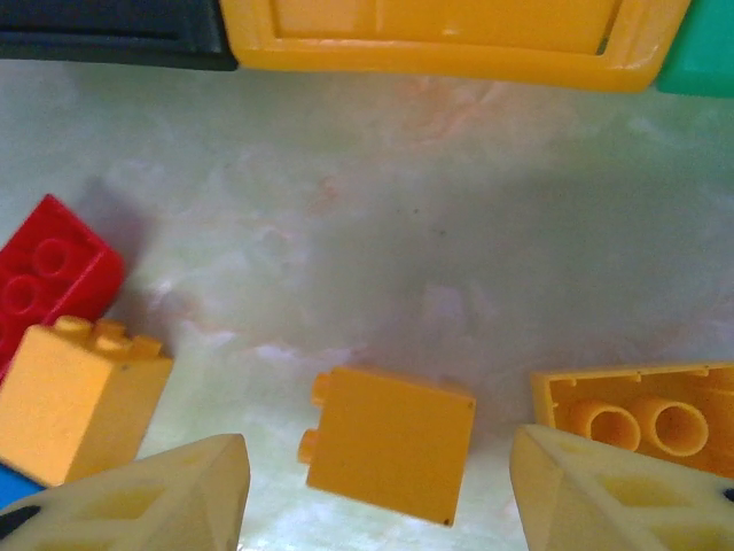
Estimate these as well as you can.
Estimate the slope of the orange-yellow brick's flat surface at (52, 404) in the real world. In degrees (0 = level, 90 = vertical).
1°
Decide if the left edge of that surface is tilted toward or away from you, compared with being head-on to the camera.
away
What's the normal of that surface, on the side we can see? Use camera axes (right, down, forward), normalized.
(-0.16, -0.15, -0.98)
